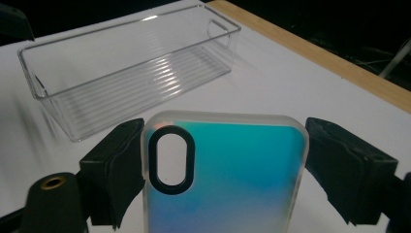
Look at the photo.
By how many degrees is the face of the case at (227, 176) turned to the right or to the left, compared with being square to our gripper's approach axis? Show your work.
Normal (right, down, forward): x=0.04, y=0.29, z=-0.96
Fingers: x=-0.01, y=-0.31, z=0.95
Result: 2° right
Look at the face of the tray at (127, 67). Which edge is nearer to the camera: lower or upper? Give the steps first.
Normal (right, down, forward): x=0.07, y=-0.65, z=-0.76
Result: lower
